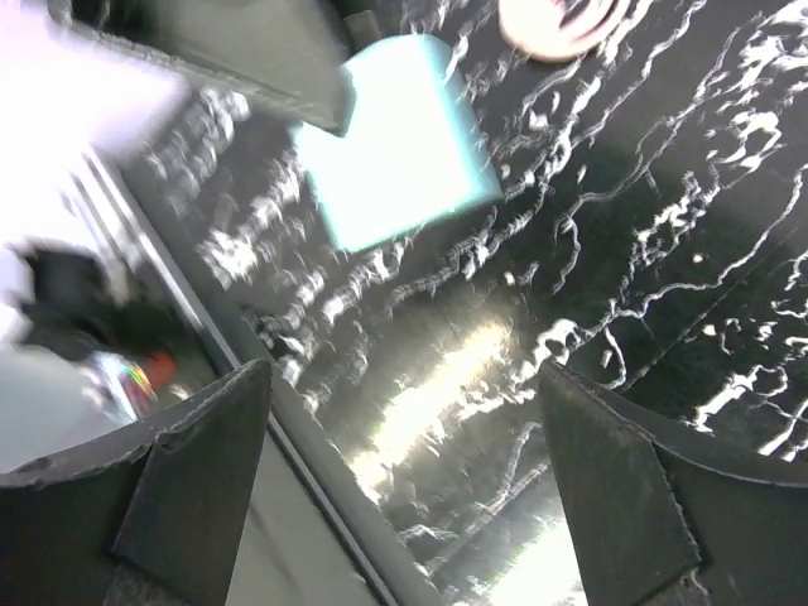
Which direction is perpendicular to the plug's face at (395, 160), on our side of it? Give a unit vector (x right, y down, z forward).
x=-0.38, y=0.23, z=-0.90
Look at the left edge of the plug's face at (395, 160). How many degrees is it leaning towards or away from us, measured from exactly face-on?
away from us by 23°
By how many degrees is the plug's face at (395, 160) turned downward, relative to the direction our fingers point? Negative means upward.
-35
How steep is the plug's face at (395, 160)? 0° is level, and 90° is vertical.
27°
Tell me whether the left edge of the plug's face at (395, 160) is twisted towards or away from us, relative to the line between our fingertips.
away from us
